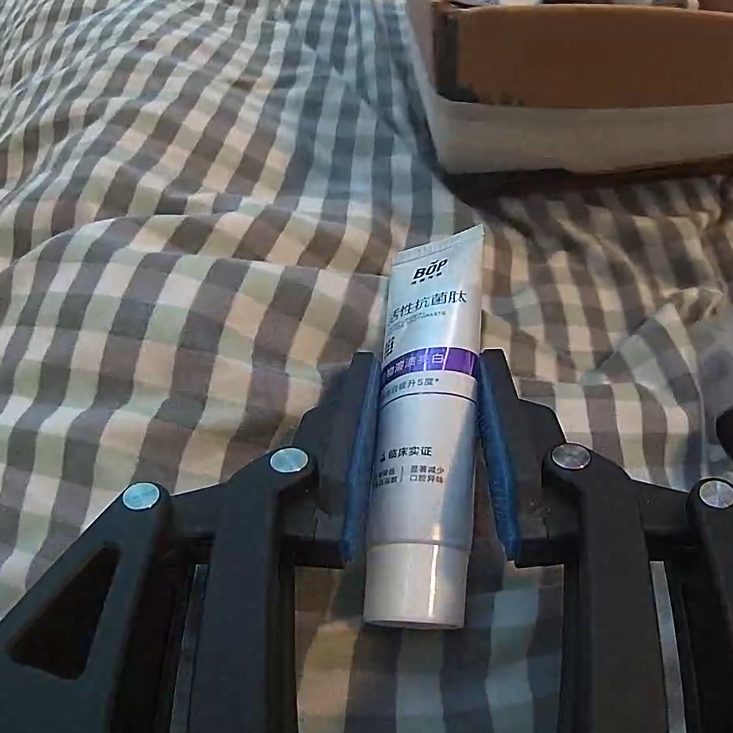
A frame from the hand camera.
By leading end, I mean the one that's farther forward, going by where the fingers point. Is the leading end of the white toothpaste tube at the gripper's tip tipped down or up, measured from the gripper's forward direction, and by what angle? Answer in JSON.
{"direction": "up", "degrees": 26}

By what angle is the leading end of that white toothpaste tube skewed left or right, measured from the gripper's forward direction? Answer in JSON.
{"direction": "right", "degrees": 3}

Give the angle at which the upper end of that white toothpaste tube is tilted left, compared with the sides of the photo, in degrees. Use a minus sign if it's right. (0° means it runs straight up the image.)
-3

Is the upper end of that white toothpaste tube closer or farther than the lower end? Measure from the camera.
farther

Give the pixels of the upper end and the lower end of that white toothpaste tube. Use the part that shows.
[436, 222] and [413, 627]

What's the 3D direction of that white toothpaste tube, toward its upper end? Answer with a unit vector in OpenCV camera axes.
[0.13, -0.82, 0.56]

